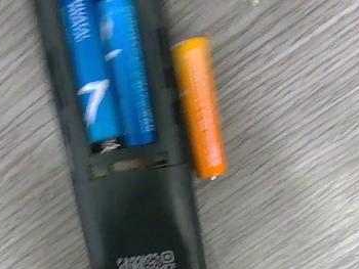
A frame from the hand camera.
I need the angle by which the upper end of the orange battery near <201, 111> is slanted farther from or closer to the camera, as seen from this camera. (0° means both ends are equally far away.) 3° closer.
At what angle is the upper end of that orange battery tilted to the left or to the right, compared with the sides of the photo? 9° left.
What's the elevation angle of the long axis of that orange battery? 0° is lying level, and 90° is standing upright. 5°.
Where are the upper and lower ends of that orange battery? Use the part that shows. <189, 38> and <212, 178>
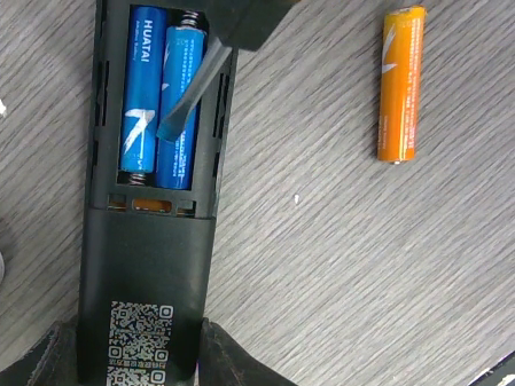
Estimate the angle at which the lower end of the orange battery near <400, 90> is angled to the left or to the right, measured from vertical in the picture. 2° left.
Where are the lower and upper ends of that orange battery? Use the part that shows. <398, 163> and <403, 8>
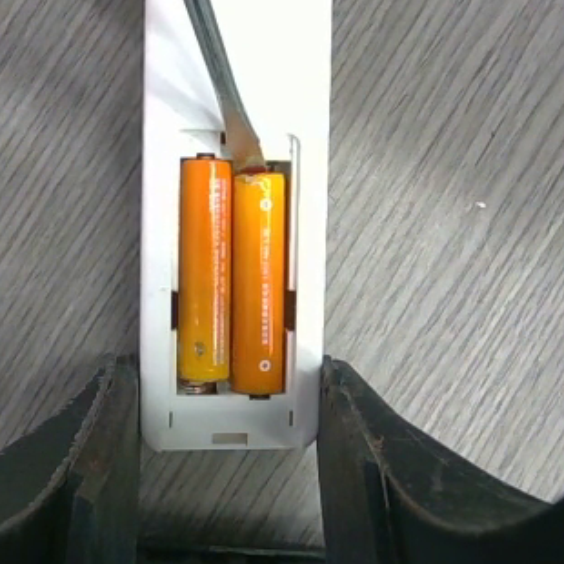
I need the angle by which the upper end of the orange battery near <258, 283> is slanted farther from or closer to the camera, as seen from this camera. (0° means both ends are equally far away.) 1° closer.
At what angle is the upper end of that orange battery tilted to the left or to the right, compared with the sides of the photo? 2° right.
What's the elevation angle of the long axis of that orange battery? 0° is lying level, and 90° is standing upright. 0°.
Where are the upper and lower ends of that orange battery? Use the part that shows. <261, 173> and <255, 394>
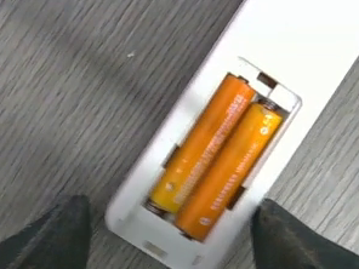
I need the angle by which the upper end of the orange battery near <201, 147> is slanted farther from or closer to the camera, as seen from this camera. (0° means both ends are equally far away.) 9° closer.
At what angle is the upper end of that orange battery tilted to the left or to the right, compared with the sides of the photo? 34° right.
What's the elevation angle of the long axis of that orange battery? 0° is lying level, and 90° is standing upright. 8°.
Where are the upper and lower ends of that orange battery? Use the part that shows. <245, 81> and <157, 212>
